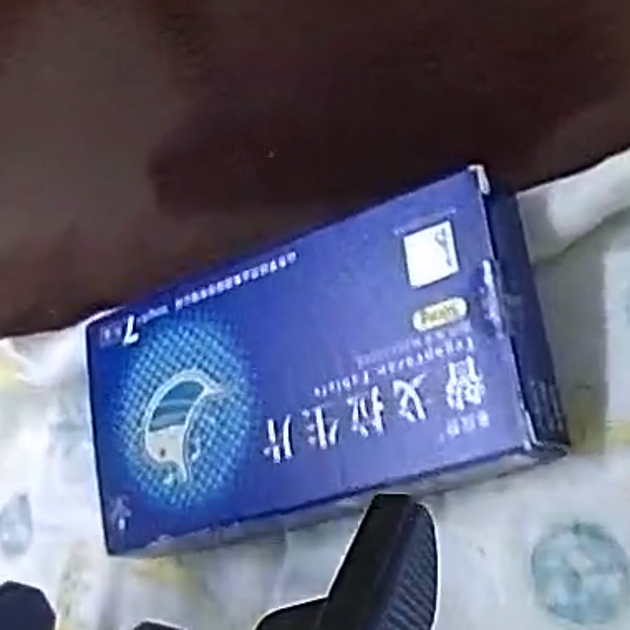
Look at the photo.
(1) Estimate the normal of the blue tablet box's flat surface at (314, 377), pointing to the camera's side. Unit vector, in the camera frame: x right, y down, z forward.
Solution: (-0.60, -0.16, -0.78)
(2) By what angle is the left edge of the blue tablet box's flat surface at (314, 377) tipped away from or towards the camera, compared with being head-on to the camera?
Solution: away by 37 degrees
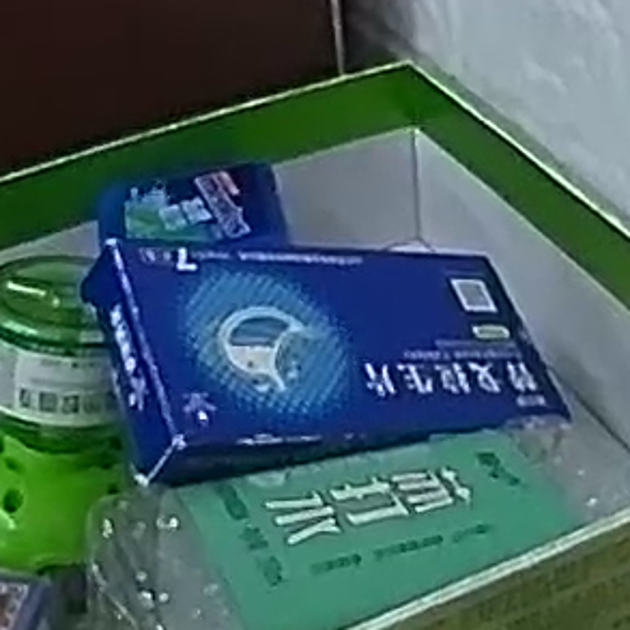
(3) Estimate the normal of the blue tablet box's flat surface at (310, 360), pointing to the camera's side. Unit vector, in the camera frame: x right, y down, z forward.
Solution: (0.41, -0.64, -0.65)
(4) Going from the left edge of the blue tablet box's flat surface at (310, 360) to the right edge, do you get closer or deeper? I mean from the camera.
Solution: deeper
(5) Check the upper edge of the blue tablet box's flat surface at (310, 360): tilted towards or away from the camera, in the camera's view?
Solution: away
